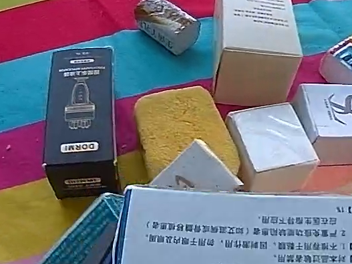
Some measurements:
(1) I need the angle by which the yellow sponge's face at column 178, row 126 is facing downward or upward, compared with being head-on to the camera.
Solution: 36 degrees up
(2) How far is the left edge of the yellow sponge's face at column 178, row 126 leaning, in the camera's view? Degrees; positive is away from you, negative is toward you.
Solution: -1
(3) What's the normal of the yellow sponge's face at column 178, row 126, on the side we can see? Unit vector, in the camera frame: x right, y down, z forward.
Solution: [0.00, -0.57, -0.82]
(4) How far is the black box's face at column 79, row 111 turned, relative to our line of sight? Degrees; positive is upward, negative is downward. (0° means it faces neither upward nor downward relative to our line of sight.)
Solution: 38
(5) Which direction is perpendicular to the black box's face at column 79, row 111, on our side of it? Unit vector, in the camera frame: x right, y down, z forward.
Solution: [0.06, -0.57, -0.82]
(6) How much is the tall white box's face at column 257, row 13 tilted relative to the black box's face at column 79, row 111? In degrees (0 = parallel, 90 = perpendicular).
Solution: 1 degree
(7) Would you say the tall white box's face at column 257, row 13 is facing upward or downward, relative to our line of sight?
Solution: Up
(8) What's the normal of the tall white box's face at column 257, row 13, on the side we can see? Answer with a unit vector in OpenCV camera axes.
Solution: [0.04, -0.57, -0.82]
